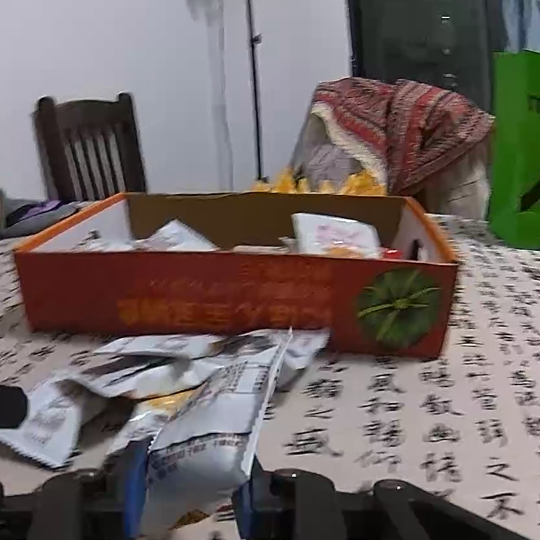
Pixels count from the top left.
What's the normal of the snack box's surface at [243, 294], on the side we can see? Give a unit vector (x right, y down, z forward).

x=-0.12, y=0.38, z=-0.92

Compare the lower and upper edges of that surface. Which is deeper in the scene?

lower

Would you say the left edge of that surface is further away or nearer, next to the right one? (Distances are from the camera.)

further away

